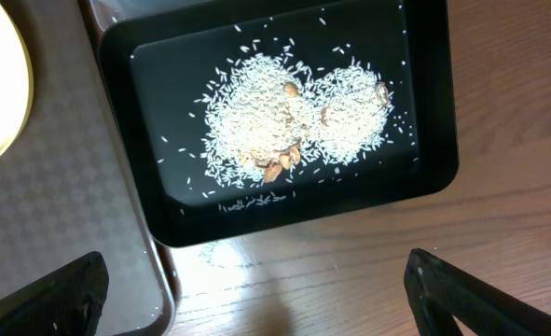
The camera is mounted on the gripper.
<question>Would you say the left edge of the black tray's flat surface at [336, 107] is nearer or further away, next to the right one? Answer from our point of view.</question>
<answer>nearer</answer>
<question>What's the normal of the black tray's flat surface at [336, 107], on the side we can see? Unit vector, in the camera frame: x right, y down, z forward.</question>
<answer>(0.12, 0.19, -0.97)</answer>
